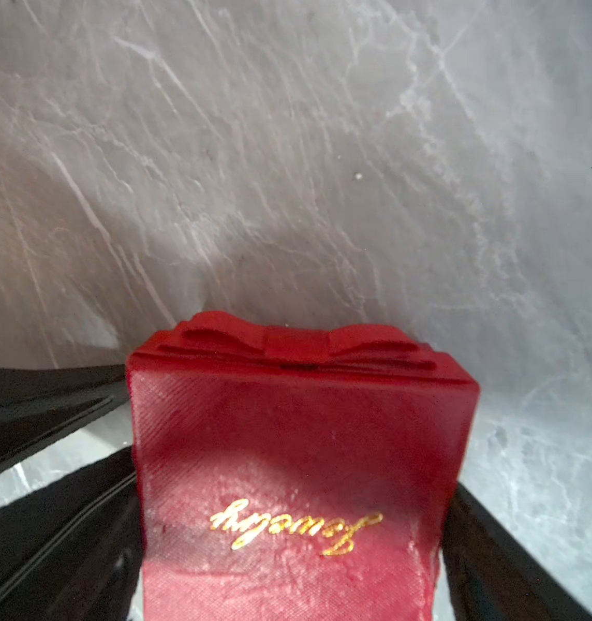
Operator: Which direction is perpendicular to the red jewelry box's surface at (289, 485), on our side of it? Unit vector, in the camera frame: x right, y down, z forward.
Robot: x=-0.02, y=0.25, z=-0.97
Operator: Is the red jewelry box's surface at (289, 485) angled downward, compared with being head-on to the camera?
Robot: yes
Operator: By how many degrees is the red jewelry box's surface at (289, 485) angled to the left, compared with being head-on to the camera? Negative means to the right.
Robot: 3
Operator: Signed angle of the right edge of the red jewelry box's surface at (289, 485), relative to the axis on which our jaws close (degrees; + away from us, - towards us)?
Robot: -1
